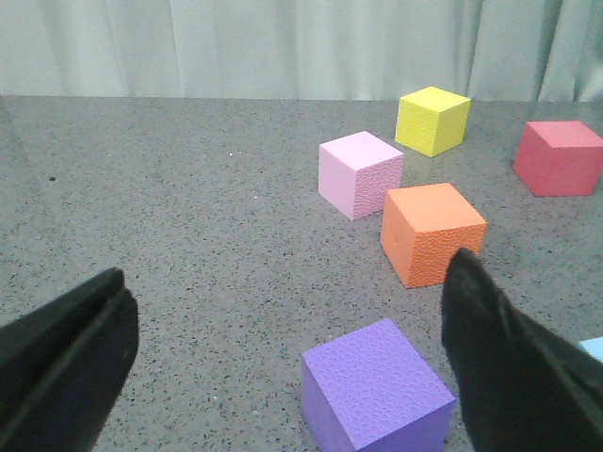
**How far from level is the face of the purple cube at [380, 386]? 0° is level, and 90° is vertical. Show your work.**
Normal (right, down, forward): (0.00, -0.80, -0.61)
Up: (0.00, -0.80, -0.61)
Result: 0°

